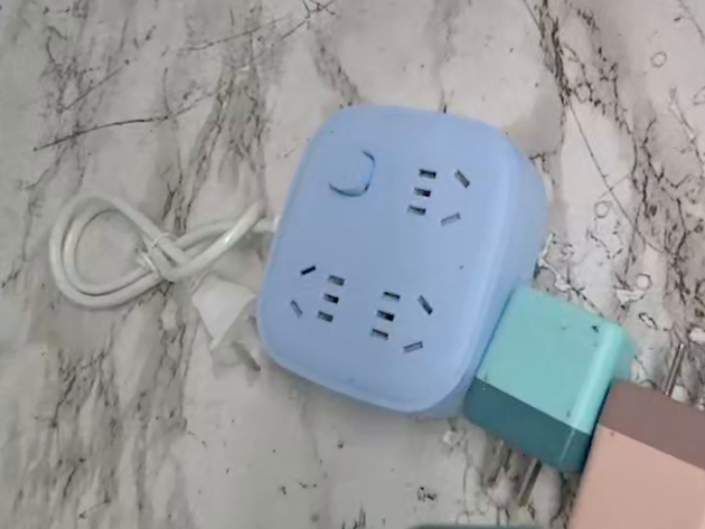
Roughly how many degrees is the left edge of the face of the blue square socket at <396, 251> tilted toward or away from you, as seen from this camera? Away from me by 33 degrees.
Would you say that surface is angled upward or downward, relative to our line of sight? Upward.
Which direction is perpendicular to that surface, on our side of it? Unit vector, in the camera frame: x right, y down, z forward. (-0.58, -0.24, -0.78)
